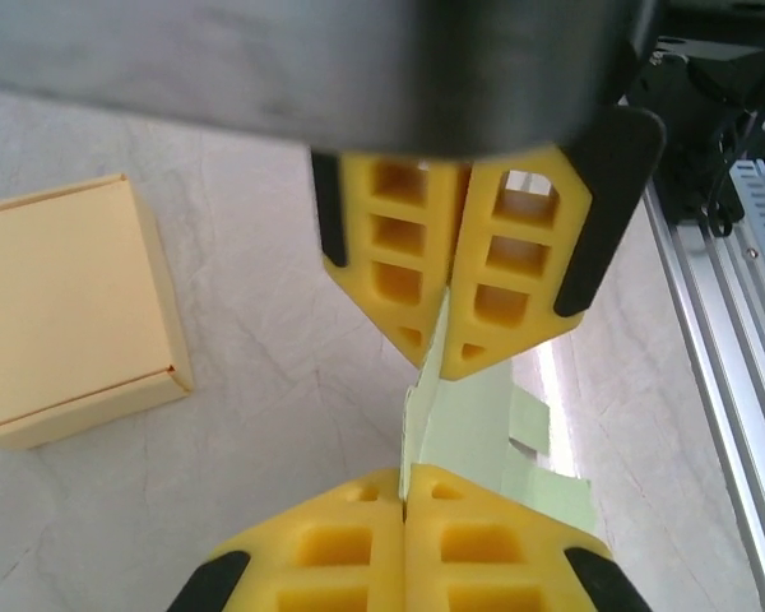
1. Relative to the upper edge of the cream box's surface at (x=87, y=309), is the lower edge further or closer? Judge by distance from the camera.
Closer
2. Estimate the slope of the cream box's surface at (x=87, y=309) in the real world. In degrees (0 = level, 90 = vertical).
1°
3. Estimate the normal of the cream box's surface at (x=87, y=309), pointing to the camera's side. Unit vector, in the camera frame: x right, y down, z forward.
x=0.07, y=-0.40, z=-0.91
